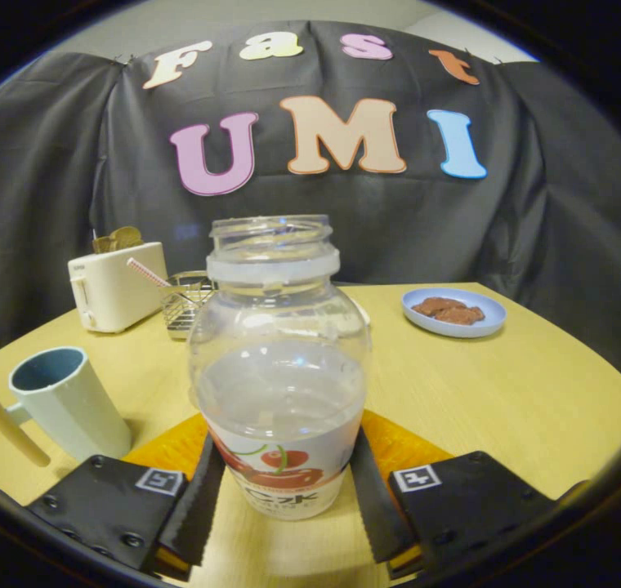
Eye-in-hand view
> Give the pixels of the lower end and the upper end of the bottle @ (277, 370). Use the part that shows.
(296, 519) and (265, 216)
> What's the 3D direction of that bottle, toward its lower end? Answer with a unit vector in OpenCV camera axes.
(0.06, 1.00, 0.03)
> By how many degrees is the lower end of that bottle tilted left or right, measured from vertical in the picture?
6 degrees right.
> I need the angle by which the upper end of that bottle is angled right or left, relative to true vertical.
2 degrees right.
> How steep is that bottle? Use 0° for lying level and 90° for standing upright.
73 degrees.
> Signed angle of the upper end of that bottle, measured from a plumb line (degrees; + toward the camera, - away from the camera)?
-17
